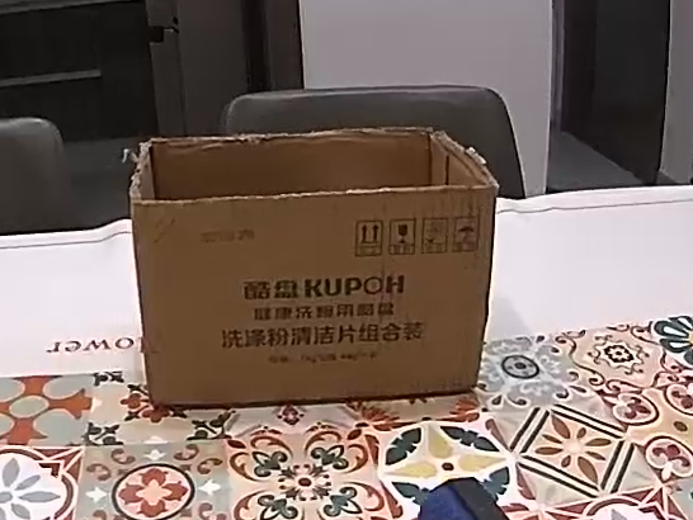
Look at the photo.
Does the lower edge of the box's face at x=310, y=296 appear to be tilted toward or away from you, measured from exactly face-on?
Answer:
away from me
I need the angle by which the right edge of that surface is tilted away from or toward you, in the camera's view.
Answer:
away from me by 7 deg
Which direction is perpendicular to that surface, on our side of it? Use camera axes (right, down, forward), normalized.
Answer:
[0.15, 0.41, -0.90]
